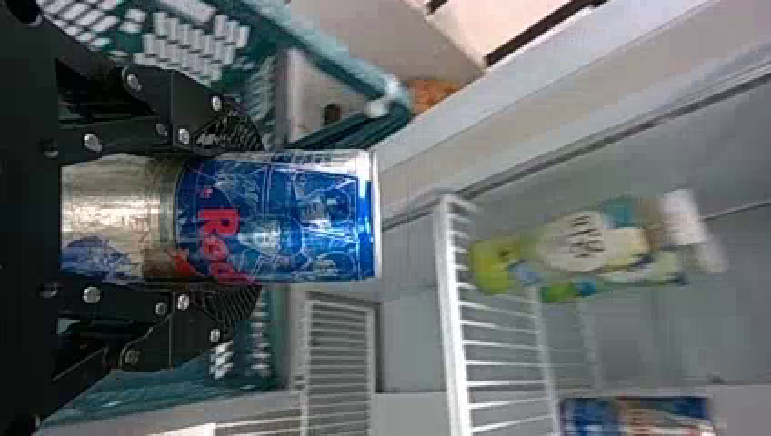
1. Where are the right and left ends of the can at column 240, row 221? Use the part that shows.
column 379, row 218 and column 62, row 223
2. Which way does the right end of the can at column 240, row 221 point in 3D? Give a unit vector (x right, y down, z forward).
[1.00, -0.02, -0.01]
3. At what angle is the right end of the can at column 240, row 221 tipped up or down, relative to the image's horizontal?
Up by 1 degree.
